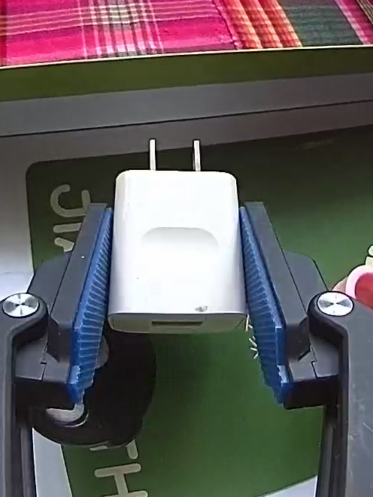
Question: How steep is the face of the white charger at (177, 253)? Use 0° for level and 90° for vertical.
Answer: 5 degrees

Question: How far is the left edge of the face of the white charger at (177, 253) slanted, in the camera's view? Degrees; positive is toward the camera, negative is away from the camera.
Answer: 6

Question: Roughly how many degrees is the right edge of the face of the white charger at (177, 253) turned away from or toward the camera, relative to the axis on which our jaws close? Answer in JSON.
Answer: {"direction": "away", "degrees": 4}

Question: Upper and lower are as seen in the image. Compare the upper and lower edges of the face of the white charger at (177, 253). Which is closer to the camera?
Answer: Lower

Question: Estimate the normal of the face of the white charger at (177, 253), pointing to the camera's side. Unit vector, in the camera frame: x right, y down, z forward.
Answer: x=0.12, y=-0.37, z=-0.92

